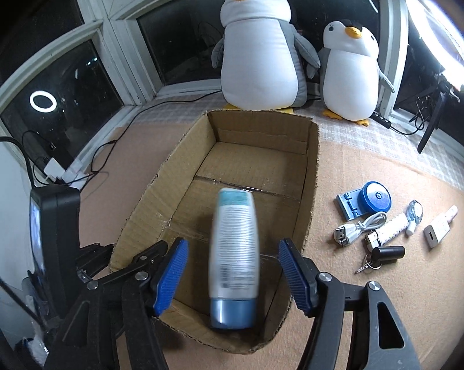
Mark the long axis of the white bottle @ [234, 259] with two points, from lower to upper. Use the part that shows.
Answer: [232, 329] and [235, 188]
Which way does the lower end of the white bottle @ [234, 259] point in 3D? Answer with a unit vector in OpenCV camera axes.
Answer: [-0.03, 0.85, -0.53]
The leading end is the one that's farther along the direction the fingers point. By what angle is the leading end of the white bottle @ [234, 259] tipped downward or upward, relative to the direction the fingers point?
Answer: 46° up
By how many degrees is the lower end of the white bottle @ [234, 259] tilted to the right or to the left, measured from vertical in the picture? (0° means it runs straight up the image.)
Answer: 1° left
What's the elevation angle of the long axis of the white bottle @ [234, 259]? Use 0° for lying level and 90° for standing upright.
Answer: 4°
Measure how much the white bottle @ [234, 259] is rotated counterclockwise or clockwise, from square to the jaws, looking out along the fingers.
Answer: 2° CW
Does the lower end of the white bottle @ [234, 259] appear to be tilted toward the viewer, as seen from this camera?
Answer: yes
